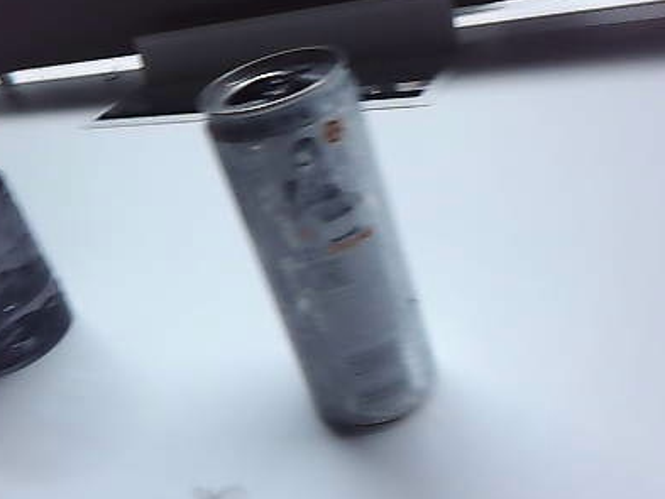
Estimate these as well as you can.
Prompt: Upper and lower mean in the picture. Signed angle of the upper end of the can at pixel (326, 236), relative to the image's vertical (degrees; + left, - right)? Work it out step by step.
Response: Ends: upper (270, 55); lower (384, 422)
Result: 17

